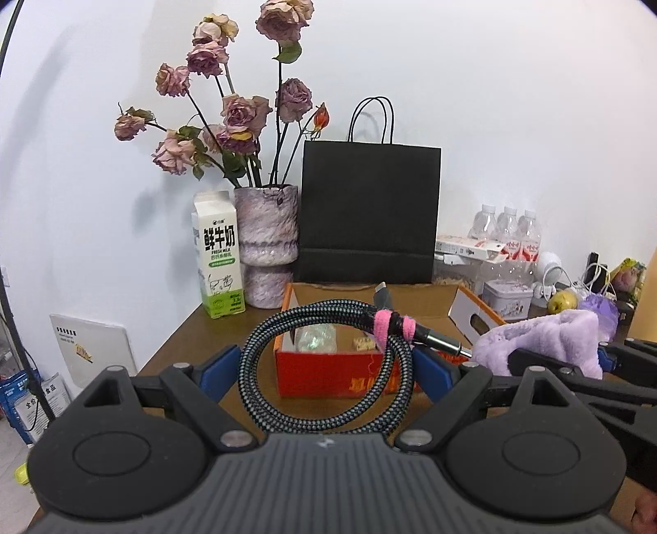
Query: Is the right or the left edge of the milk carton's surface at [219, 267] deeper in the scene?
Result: Right
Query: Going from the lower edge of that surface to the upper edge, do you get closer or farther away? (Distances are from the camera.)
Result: Closer
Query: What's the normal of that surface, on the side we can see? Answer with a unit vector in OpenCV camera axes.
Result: x=0.56, y=0.24, z=-0.79
